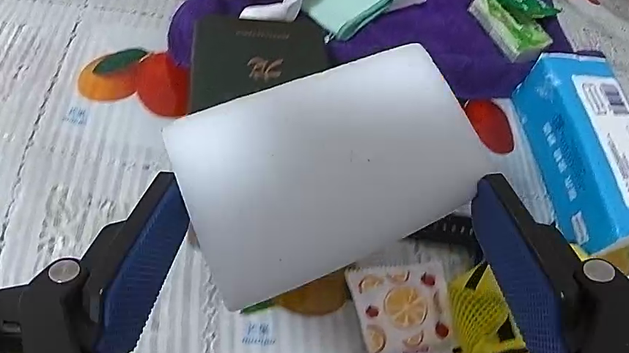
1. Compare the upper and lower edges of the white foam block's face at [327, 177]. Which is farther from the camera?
upper
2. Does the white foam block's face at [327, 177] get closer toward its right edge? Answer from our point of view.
no
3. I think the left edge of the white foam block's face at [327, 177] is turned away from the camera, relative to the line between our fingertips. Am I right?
no
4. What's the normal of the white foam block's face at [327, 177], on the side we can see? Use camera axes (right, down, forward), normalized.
x=0.13, y=-0.17, z=-0.98
